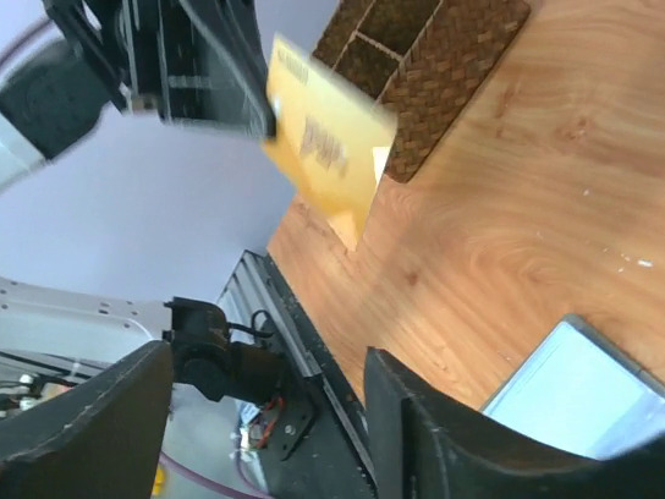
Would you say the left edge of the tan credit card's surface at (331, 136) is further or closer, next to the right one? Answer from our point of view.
further

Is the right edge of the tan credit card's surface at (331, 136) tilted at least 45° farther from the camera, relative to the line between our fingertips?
no

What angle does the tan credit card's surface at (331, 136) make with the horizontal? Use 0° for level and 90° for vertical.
33°

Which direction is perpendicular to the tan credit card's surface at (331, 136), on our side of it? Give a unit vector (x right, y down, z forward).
(-0.80, 0.18, -0.57)

